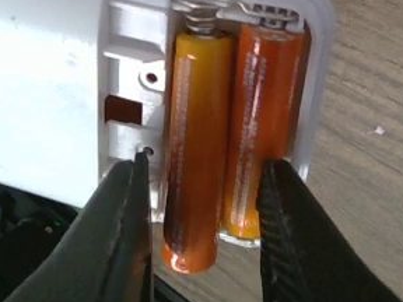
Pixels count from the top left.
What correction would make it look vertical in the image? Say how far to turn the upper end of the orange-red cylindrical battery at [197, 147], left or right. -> Turn it left by 4 degrees.
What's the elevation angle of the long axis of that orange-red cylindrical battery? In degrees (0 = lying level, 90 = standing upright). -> 0 degrees.
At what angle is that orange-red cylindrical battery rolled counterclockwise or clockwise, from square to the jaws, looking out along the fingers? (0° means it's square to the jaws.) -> Clockwise by 5 degrees.
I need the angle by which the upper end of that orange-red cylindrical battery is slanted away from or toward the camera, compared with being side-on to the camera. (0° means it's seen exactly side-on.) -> Toward the camera by 30 degrees.
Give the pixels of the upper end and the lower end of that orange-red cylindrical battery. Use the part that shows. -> [206, 33] and [187, 273]
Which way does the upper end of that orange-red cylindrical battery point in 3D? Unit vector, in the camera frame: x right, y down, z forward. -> (0.07, -0.87, -0.49)
